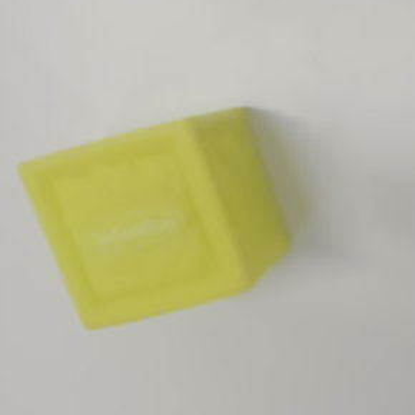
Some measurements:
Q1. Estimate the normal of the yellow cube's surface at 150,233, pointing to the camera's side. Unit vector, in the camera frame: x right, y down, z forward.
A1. x=-0.34, y=0.17, z=-0.93

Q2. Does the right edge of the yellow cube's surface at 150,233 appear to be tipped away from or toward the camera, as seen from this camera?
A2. toward the camera

